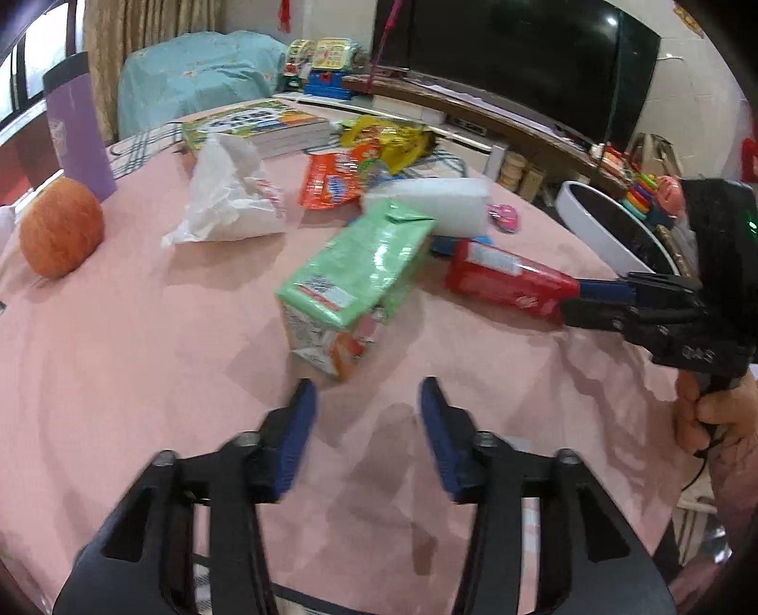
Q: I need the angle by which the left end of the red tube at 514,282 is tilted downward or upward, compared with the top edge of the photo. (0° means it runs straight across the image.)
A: Up by 16°
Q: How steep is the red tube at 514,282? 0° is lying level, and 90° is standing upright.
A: 2°
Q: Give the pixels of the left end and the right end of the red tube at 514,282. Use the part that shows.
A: 449,264 and 577,301
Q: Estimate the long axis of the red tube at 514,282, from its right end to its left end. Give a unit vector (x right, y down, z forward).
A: x=-0.97, y=-0.22, z=0.05
